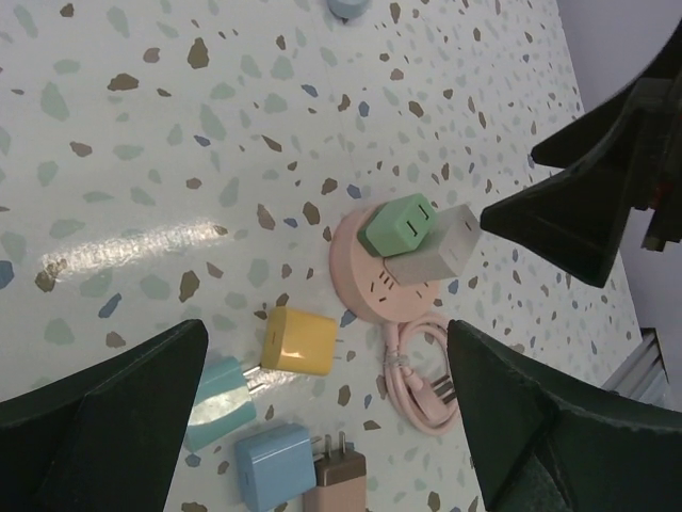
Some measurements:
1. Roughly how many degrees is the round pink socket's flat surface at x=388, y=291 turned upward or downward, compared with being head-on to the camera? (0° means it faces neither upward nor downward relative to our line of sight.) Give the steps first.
Normal (right, down, forward): (0.58, -0.12, -0.81)
Result: Upward by 4°.
